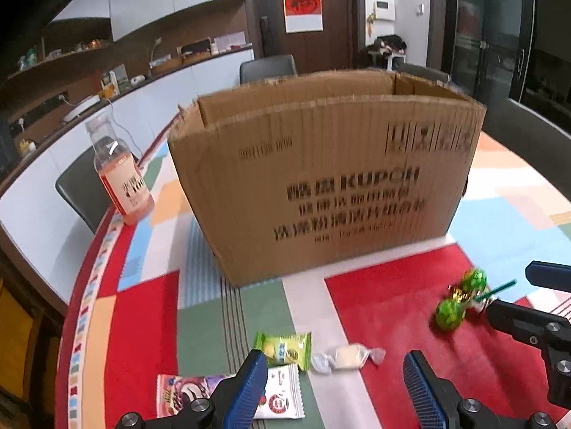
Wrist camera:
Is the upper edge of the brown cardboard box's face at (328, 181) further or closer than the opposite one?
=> Closer
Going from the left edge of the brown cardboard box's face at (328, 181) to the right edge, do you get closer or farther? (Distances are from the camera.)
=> Farther
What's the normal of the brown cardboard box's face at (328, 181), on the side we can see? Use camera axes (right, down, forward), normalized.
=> x=0.17, y=0.60, z=-0.78
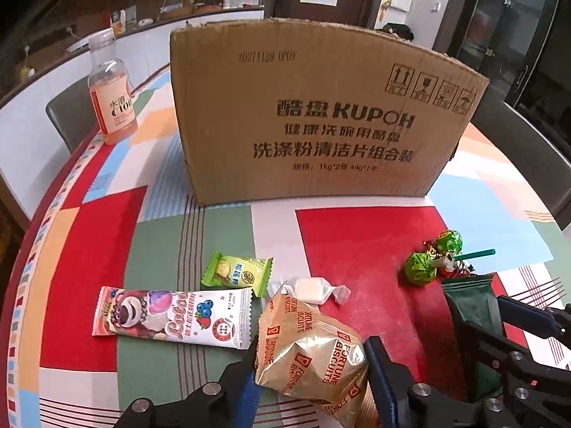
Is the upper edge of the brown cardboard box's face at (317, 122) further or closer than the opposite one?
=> Closer
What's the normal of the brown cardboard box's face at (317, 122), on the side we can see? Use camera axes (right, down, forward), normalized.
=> x=0.13, y=0.74, z=-0.66
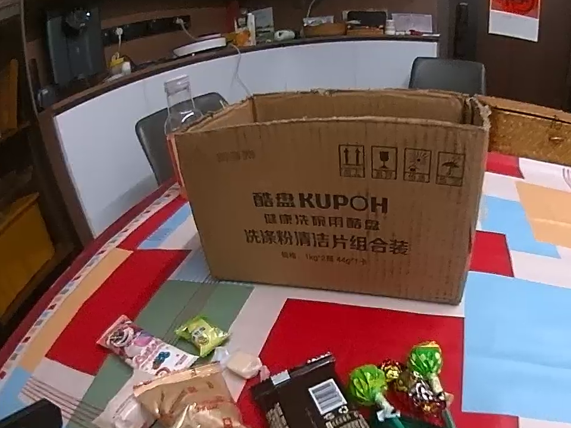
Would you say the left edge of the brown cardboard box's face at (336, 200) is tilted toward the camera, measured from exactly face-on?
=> No
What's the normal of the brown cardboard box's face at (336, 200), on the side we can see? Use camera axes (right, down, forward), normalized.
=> x=-0.37, y=0.49, z=-0.79
